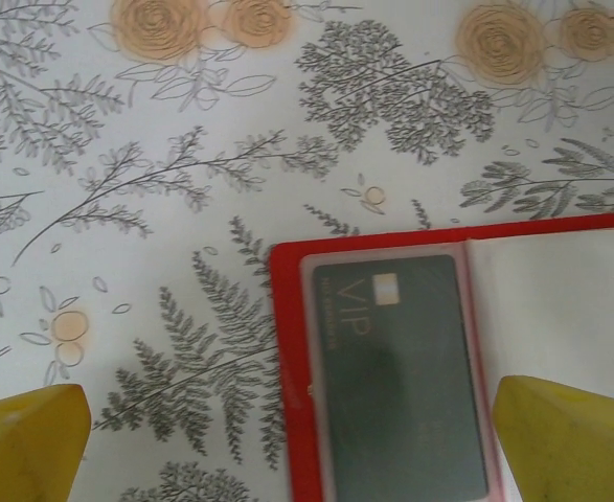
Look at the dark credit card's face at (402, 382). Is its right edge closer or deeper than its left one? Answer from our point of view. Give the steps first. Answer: Normal (right, down, forward): x=0.12, y=-0.15, z=-0.98
Result: deeper
